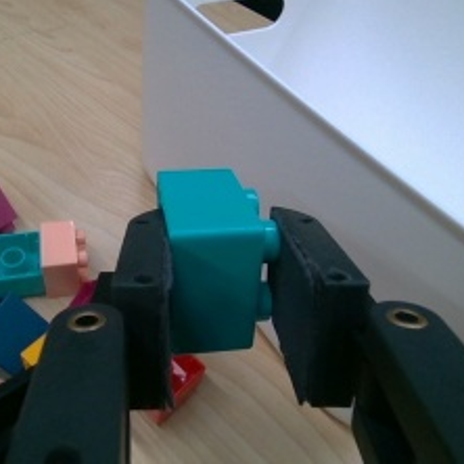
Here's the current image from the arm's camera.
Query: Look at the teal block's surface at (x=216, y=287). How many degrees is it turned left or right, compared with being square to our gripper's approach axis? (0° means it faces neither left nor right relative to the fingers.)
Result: Right by 6°
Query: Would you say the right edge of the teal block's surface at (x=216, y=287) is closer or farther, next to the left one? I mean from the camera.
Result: Farther
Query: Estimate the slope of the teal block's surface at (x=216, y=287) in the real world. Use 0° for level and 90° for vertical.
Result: 63°
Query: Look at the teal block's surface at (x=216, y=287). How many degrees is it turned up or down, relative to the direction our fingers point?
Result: Down by 3°
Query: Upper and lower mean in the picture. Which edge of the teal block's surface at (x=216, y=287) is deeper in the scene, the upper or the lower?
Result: The lower edge
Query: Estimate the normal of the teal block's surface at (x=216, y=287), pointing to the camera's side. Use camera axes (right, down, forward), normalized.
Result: [0.21, 0.39, -0.90]
